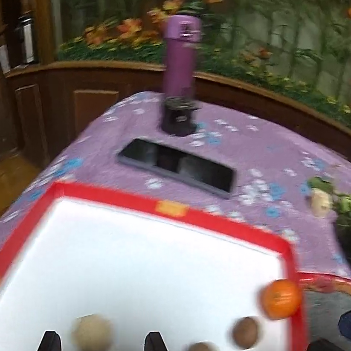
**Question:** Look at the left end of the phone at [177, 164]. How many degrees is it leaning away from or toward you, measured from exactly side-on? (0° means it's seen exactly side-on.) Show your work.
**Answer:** Ends: left [119, 146]; right [233, 186]
Axis, right to left (right, down, forward): x=-0.92, y=-0.33, z=0.21
Result: 13° away.

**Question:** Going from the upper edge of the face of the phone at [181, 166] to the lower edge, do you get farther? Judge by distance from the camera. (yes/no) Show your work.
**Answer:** Normal (right, down, forward): x=0.17, y=-0.82, z=-0.55
Result: No.

